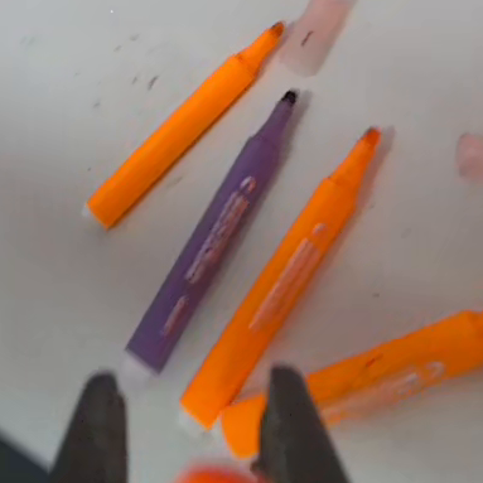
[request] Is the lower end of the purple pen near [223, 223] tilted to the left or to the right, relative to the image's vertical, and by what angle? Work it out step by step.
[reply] Ends: lower [141, 363]; upper [298, 94]
Result: 30° left.
